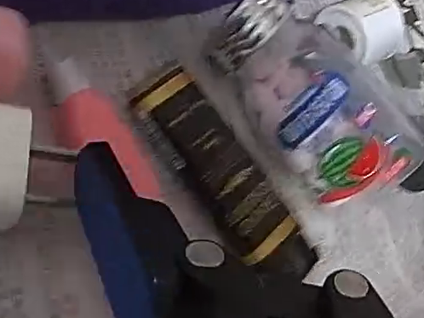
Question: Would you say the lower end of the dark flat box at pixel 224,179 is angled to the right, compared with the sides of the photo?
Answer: yep

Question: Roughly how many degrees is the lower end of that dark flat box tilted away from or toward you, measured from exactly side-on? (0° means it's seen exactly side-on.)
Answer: 7° away

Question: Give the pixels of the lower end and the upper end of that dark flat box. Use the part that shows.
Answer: 296,282 and 147,78

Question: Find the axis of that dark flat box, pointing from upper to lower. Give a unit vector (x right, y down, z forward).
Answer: (0.61, 0.79, 0.07)

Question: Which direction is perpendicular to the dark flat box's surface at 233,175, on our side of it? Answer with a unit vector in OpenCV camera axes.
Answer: (0.47, -0.29, -0.83)

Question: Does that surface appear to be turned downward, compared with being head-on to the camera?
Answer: nope

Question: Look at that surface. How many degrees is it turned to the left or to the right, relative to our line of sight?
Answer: 32° right

